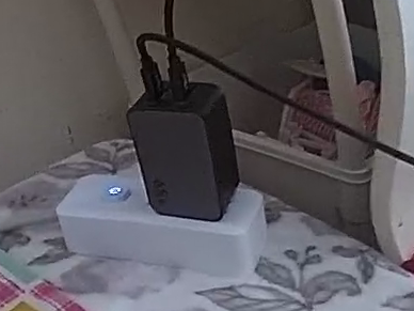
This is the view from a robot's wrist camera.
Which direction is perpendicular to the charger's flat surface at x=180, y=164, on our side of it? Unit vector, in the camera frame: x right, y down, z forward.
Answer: x=-0.24, y=0.50, z=-0.83
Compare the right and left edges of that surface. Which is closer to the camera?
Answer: right
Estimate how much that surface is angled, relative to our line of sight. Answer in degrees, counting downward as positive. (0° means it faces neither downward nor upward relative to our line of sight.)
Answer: 33
